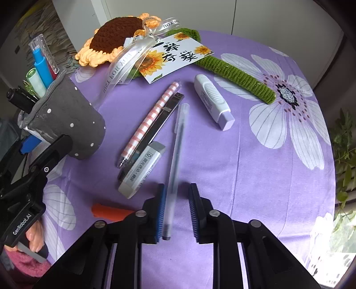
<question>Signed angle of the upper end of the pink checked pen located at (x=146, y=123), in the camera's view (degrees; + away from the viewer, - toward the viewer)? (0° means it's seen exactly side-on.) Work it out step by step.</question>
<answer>Ends: upper (x=178, y=81); lower (x=118, y=167)
Axis, lower to upper (right, down, forward): (0.47, -0.82, 0.32)
Result: 23</answer>
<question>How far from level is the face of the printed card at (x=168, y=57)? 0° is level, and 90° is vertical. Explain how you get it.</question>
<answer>Normal (right, down, forward): (-0.08, -0.23, -0.97)
Up: (-0.06, -0.40, -0.92)
Result: 10°</answer>
